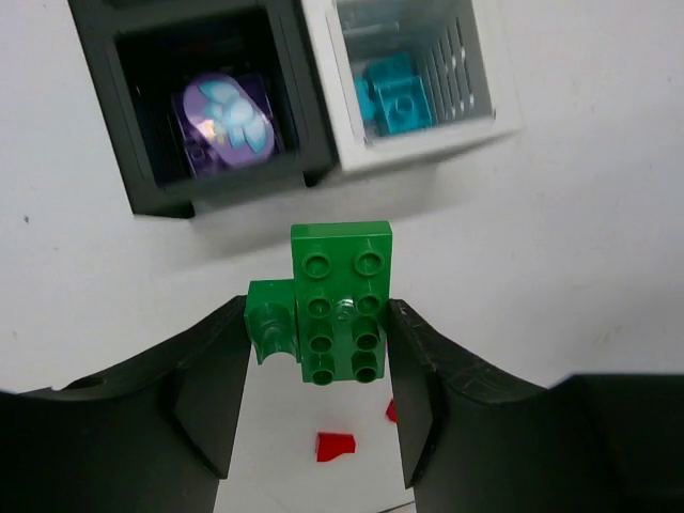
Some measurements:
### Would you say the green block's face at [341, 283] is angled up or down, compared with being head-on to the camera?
Down.

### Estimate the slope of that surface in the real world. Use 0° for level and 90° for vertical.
25 degrees.

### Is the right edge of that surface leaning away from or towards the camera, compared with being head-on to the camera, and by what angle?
4 degrees away.

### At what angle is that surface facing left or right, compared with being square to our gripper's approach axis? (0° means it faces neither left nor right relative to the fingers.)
3 degrees right.

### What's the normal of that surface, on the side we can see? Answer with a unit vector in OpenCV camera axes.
x=0.06, y=0.48, z=-0.88

